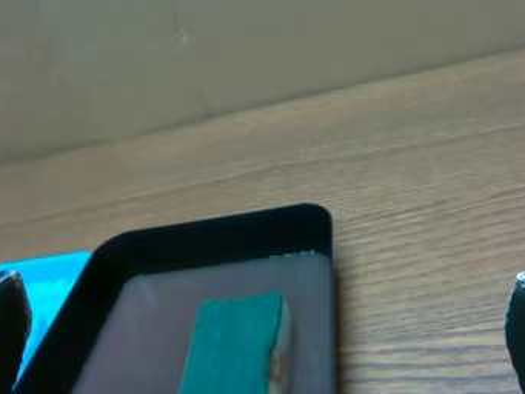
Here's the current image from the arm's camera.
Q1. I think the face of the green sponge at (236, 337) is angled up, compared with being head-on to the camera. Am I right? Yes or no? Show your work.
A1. Normal (right, down, forward): x=-0.23, y=-0.80, z=-0.55
Result: Yes.

